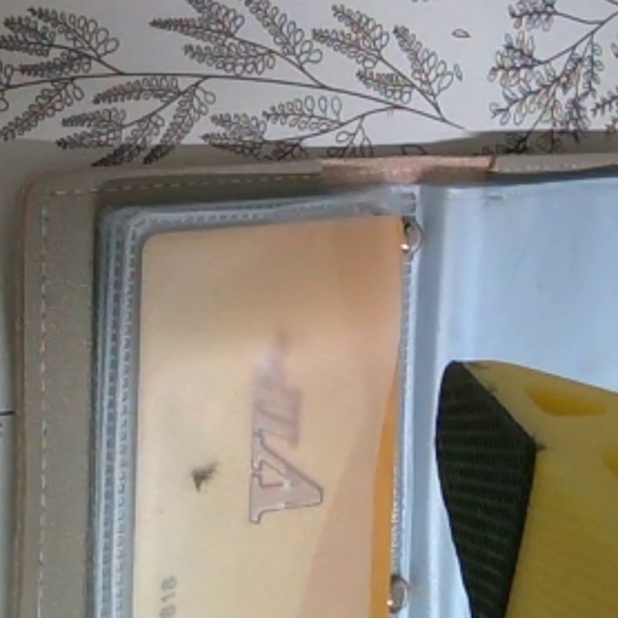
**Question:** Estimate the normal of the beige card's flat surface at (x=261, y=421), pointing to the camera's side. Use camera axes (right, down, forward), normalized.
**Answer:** [0.58, 0.27, -0.77]

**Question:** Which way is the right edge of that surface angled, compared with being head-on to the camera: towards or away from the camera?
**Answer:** Away.

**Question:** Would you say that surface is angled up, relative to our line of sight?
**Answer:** No.

